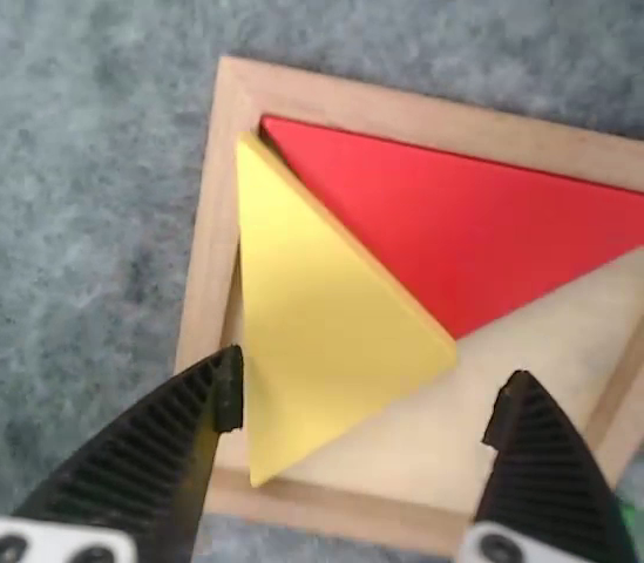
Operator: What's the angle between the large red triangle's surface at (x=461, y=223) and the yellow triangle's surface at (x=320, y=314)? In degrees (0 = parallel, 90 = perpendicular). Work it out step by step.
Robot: Normal (right, down, forward): (0.06, 0.40, -0.92)
Other normal: (0.01, 0.39, -0.92)
Result: 3 degrees
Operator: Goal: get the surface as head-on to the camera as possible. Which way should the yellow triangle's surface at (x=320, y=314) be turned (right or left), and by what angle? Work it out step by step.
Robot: Normal (right, down, forward): (0.01, 0.39, -0.92)
Result: 0 degrees
